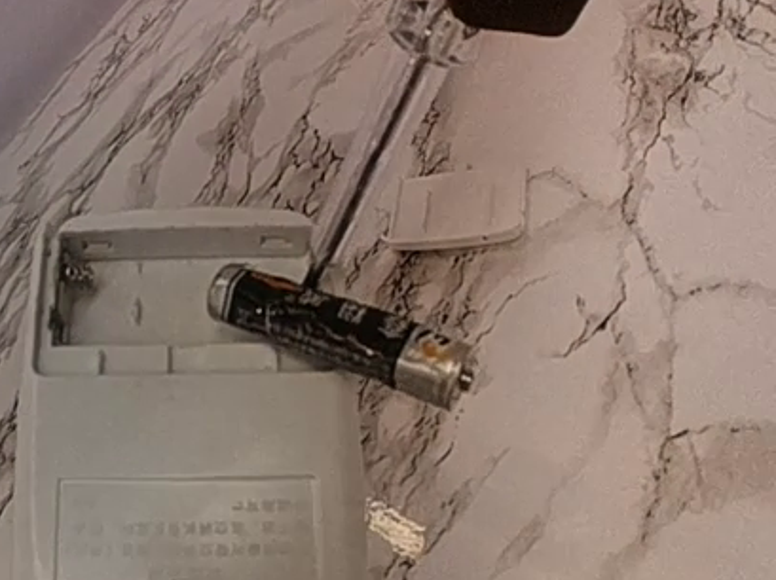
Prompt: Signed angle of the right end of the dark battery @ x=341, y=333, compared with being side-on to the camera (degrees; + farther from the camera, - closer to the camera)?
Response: -22

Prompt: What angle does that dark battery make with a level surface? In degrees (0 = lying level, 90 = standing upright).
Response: 15°

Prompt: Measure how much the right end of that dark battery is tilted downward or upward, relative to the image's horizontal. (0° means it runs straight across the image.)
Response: down by 20°

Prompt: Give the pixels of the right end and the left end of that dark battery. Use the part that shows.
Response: x=472, y=381 and x=210, y=288

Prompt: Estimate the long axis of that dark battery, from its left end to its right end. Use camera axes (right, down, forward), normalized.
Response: [0.91, 0.28, -0.32]

